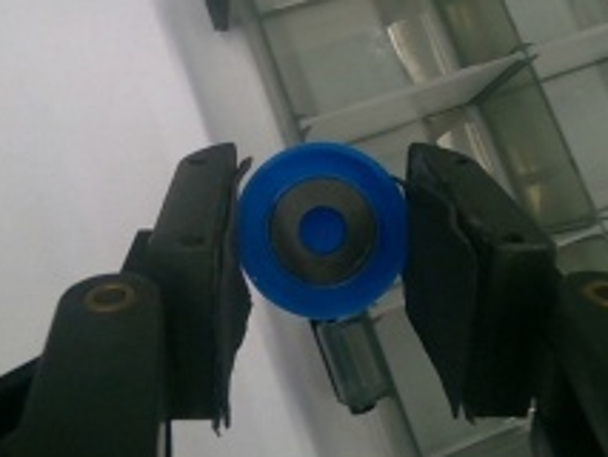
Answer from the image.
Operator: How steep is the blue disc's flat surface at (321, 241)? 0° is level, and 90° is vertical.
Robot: 13°.
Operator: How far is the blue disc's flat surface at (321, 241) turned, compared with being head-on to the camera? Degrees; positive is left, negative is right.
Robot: -5
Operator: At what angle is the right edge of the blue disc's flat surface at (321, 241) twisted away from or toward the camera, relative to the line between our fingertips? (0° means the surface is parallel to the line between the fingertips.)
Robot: 1° toward.
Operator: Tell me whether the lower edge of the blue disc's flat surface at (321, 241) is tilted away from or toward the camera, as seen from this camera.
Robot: Away.
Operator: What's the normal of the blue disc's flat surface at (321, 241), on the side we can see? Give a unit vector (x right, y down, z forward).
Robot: (0.06, 0.12, -0.99)
